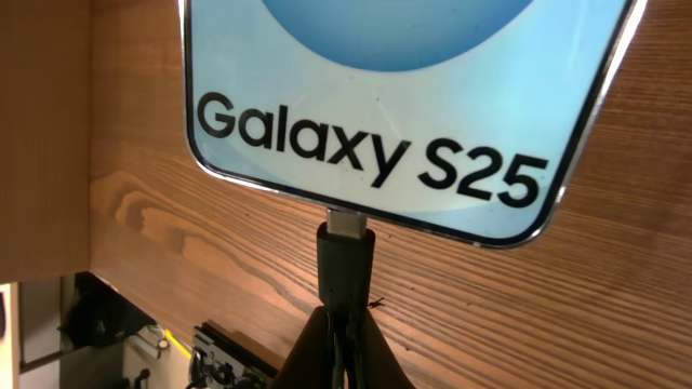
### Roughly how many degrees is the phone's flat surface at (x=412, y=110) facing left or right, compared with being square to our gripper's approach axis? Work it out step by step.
Normal (right, down, forward): [-0.28, 0.29, -0.92]
Fingers: [0.00, -0.42, 0.91]
Result: 16 degrees left

